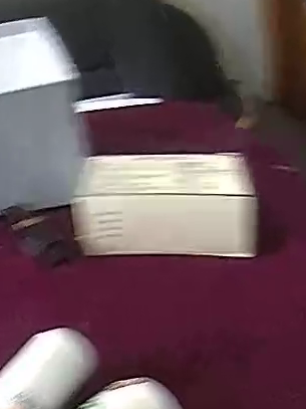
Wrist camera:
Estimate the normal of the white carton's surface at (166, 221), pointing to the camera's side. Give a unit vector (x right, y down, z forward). (-0.03, 0.34, -0.94)
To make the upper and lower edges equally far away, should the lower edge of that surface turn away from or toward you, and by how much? Turn it 22° toward me.
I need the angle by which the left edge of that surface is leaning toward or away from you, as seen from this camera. 1° away.
